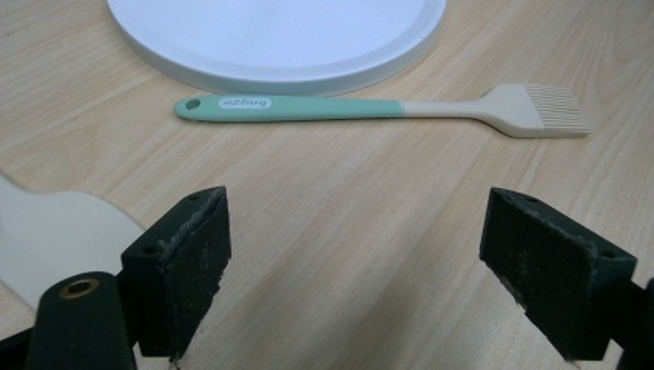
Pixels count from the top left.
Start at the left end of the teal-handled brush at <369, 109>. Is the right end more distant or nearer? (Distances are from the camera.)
More distant.
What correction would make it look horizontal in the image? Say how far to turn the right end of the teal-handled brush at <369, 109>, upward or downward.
0°.
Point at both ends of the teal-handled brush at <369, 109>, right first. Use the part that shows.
<593, 110> and <175, 109>
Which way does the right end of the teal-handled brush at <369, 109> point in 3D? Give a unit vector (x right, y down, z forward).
[1.00, -0.02, 0.08]
